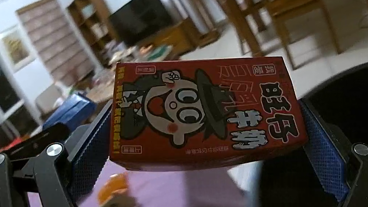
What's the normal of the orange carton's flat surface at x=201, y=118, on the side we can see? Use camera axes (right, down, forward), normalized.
[0.00, -0.40, -0.92]

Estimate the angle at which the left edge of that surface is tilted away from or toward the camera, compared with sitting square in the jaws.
toward by 4 deg

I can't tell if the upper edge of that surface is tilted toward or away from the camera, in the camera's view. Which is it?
away

